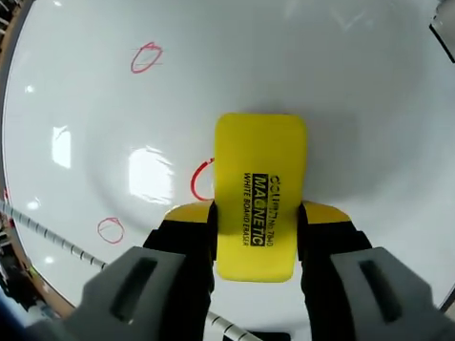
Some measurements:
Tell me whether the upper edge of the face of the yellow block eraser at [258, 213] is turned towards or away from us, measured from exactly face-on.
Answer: towards
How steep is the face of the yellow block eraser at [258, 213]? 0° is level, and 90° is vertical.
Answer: 2°
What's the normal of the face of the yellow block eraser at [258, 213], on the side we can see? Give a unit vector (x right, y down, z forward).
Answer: [-0.17, 0.21, -0.96]
